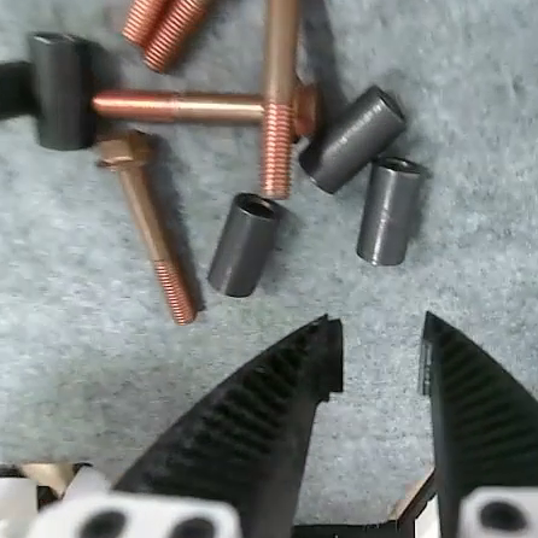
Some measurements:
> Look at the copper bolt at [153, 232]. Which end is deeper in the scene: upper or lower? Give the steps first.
Ends: lower [187, 323]; upper [117, 134]
Axis, upper to lower (right, down, forward): [0.23, 0.87, 0.43]
Result: lower
